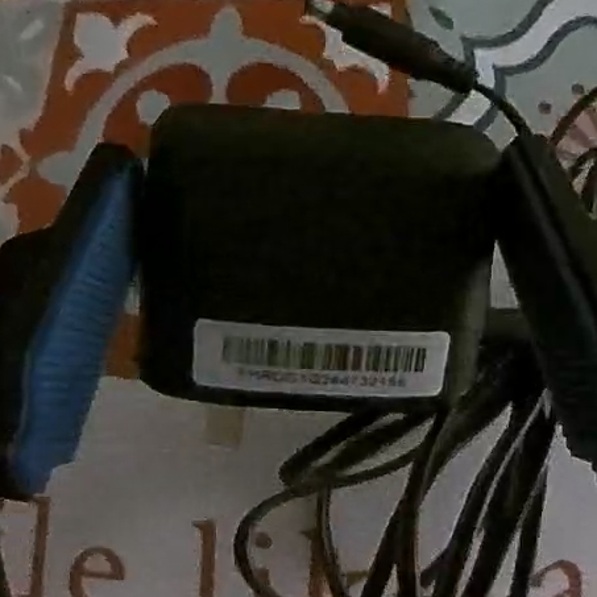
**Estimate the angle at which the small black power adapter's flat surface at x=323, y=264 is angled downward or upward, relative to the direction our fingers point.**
upward by 28 degrees

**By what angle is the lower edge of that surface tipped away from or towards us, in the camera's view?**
away from us by 9 degrees

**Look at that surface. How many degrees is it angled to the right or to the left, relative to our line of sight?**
to the left by 2 degrees

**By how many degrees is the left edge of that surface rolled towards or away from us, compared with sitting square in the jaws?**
away from us by 2 degrees

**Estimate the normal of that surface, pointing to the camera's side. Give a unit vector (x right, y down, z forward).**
x=-0.06, y=0.19, z=-0.98

